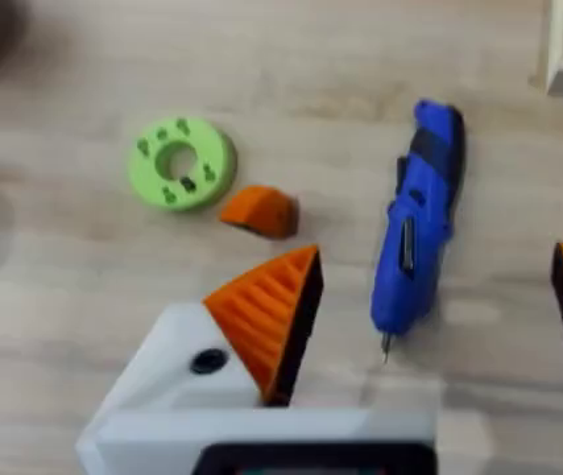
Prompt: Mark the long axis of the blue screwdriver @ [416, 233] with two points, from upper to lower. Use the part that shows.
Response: [445, 104] and [386, 362]

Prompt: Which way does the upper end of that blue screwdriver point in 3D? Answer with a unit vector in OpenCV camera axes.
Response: [0.26, -0.96, 0.12]

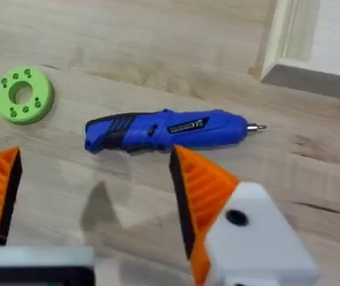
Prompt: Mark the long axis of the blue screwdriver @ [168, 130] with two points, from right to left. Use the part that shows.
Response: [266, 127] and [84, 134]

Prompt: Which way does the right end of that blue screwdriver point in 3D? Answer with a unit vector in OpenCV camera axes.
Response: [1.00, -0.03, 0.06]

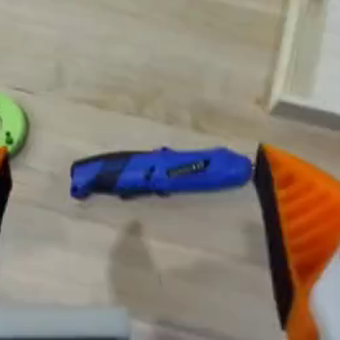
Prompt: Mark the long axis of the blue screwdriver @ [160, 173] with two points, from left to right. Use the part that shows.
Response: [71, 176] and [253, 169]

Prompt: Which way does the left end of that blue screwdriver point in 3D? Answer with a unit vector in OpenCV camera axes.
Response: [-1.00, 0.04, -0.04]

